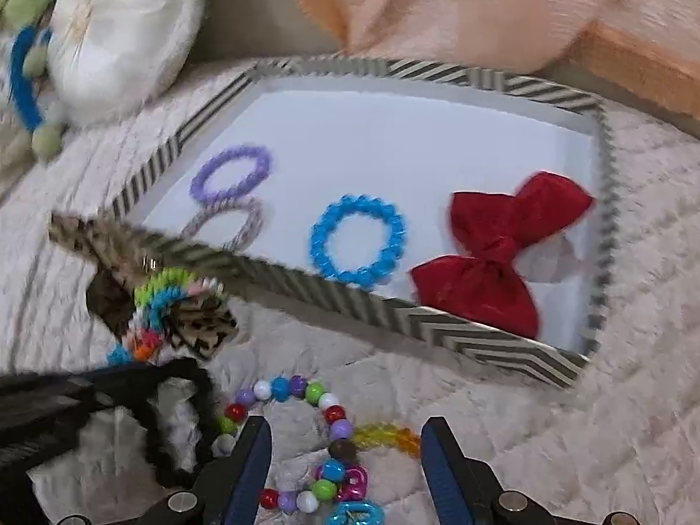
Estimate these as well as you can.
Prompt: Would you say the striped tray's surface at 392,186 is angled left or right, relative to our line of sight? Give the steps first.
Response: Normal (right, down, forward): [-0.18, -0.60, -0.78]
Result: left

